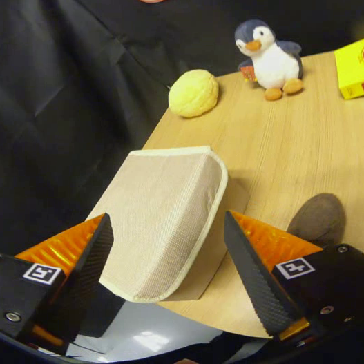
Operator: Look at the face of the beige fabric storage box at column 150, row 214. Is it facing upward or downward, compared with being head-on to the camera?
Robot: upward
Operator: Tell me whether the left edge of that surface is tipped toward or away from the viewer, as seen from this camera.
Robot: away from the viewer
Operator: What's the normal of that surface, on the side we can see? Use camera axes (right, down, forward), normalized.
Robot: [-0.58, -0.41, -0.70]
